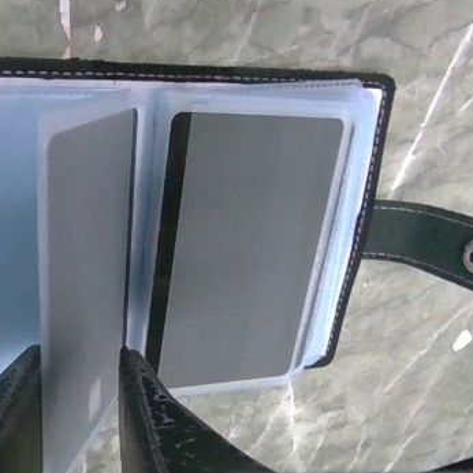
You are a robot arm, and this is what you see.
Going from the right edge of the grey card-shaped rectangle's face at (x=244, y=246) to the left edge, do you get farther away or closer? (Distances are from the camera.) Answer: Closer.
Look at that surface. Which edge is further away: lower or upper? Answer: Lower.
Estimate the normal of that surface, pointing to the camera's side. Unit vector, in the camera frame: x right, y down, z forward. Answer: [0.47, 0.32, -0.82]
